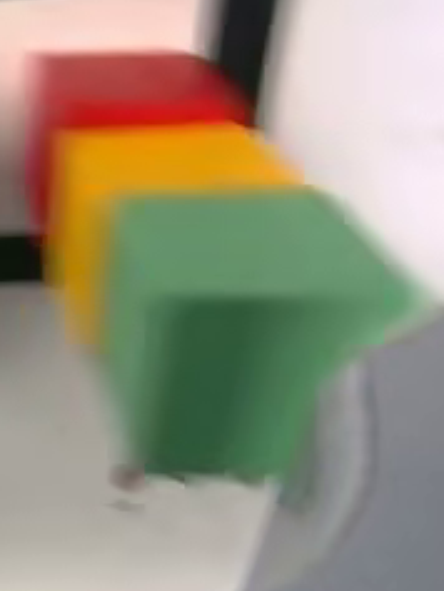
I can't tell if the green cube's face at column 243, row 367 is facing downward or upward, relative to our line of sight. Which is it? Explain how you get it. Normal (right, down, forward): x=0.25, y=0.49, z=-0.84
Result: Downward.
